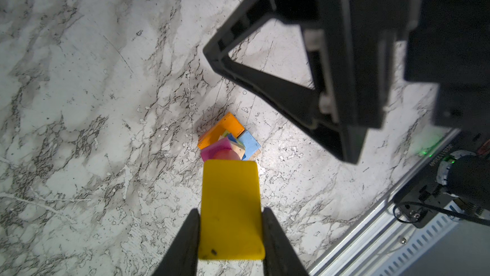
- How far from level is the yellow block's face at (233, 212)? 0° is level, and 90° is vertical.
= 45 degrees
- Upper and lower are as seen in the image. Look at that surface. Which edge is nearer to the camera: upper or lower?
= The lower edge
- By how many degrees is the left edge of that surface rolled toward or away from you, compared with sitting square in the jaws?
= 0 degrees
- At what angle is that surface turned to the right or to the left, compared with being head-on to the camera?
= To the right by 2 degrees
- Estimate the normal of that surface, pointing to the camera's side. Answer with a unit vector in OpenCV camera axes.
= (0.08, -0.48, -0.87)
